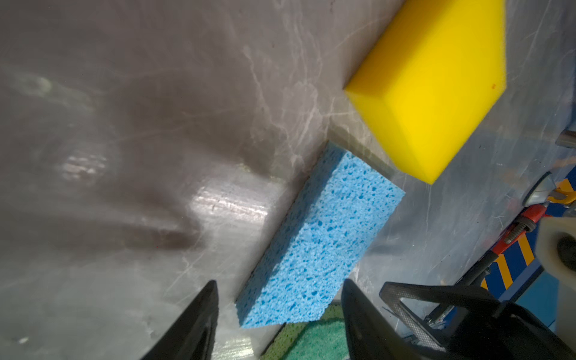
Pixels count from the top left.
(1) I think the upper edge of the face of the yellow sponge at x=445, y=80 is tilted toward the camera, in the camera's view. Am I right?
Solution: yes
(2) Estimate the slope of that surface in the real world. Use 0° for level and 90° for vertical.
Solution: 1 degree
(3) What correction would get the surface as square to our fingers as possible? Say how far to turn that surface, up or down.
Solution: turn it up by 2 degrees
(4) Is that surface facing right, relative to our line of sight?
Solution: yes
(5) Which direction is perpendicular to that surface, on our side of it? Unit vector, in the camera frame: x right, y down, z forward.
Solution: [0.45, 0.45, -0.77]
